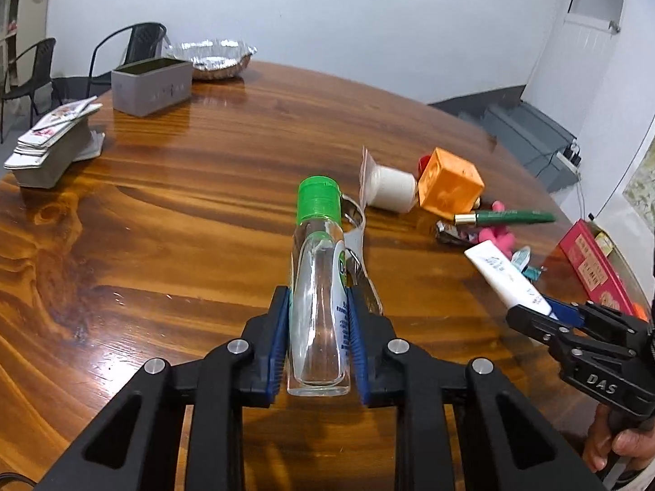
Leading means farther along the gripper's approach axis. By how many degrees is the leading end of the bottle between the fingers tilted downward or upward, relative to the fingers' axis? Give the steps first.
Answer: Ends: upper 322,176; lower 316,396
Axis, lower to upper (right, down, forward): [0.01, -0.83, 0.55]
Fingers: [-0.04, -0.34, 0.94]
Result: 36° up
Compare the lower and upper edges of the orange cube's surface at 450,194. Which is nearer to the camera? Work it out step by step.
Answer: Normal (right, down, forward): [-0.21, 0.63, -0.75]
Result: upper
